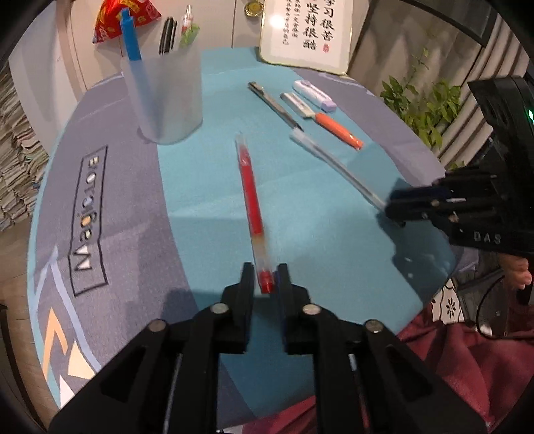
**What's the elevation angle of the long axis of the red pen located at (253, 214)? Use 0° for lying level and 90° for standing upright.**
0°

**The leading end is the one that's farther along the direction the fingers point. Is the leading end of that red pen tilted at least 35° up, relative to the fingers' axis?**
yep

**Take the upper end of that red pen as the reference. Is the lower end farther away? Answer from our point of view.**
nope

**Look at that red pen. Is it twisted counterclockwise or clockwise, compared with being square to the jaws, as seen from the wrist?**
counterclockwise

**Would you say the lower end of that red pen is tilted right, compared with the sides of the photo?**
yep

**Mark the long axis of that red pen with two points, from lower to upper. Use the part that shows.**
(268, 293) and (240, 134)

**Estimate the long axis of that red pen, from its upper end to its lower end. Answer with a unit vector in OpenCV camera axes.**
(0.18, 0.87, -0.45)

